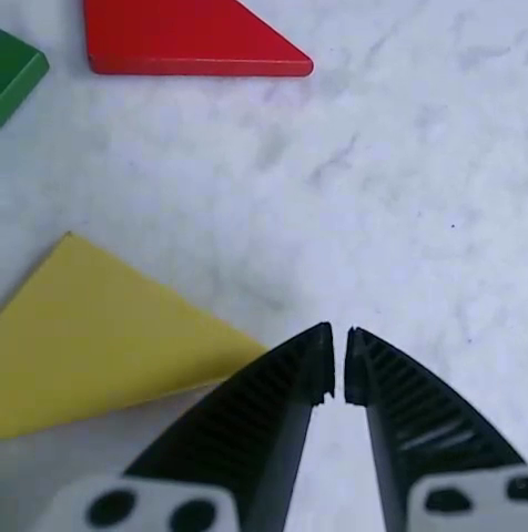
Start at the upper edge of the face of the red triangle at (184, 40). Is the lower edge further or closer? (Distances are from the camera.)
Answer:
closer
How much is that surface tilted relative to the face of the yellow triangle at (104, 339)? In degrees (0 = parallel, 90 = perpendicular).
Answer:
3°
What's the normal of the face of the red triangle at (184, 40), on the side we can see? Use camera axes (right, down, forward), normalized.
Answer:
x=0.09, y=-0.25, z=-0.97
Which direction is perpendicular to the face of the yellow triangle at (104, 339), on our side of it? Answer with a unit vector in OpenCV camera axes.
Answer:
x=0.11, y=-0.20, z=-0.97
